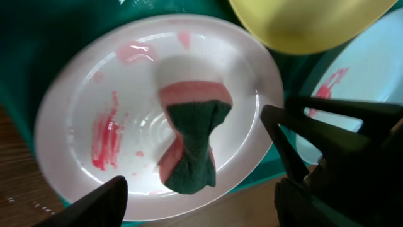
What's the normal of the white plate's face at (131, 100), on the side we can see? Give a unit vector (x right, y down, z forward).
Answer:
(0.34, 0.52, -0.79)
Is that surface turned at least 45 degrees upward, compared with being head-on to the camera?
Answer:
No
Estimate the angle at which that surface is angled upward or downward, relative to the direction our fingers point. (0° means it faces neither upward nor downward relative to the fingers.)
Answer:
Down by 7 degrees
